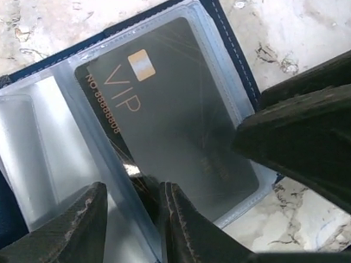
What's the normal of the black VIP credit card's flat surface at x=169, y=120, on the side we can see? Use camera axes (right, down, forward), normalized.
x=0.40, y=-0.02, z=-0.91
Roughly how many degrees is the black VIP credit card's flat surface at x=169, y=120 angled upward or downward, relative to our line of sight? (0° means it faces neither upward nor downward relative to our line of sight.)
up by 3 degrees
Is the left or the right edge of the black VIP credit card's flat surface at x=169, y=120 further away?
right
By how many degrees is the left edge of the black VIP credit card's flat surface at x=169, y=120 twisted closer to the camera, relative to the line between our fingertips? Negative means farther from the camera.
20
